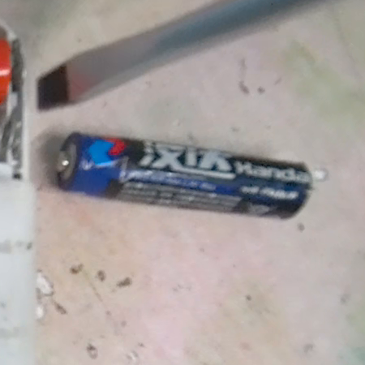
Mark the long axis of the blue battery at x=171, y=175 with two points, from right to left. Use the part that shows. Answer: x=309, y=193 and x=57, y=160
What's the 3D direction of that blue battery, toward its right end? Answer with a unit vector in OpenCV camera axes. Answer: x=0.83, y=0.15, z=0.53
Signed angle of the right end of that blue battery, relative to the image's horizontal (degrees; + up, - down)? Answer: -8
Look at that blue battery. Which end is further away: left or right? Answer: the right end
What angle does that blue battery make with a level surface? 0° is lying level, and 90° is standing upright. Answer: 1°
